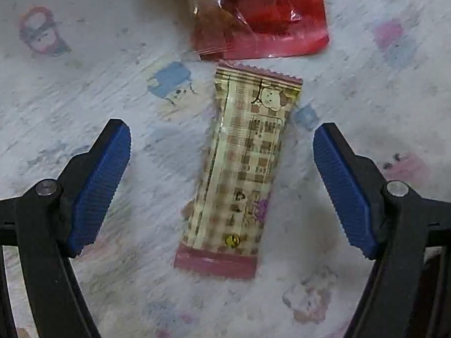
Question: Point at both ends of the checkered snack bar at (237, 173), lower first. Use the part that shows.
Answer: (213, 276) and (257, 68)

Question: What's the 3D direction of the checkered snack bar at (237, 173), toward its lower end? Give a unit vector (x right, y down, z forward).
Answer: x=-0.19, y=0.96, z=0.18

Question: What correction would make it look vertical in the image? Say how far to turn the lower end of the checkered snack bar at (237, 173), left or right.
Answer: turn it right by 12°

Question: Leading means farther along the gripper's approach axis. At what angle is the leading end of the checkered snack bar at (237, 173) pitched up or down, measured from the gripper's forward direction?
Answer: up by 63°

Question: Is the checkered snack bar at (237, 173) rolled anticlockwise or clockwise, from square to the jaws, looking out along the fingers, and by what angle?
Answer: clockwise by 12°

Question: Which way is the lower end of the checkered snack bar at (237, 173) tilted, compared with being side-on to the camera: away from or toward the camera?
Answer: away

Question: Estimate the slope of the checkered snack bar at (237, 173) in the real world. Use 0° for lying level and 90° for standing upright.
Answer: 2°

